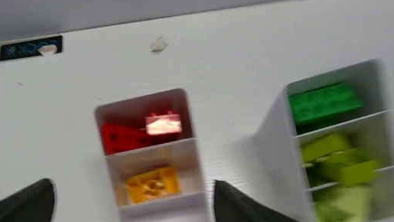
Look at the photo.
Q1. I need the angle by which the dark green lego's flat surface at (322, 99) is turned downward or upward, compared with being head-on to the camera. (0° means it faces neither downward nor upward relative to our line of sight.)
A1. 35° up

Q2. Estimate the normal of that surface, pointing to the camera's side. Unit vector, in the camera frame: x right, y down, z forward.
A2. [0.04, -0.53, -0.85]

